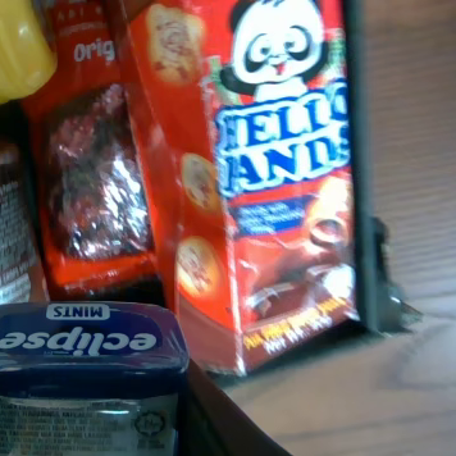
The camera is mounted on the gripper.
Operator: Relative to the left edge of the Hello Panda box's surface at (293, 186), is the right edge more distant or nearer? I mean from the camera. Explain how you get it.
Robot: Normal (right, down, forward): [0.53, 0.25, -0.81]
Result: More distant.
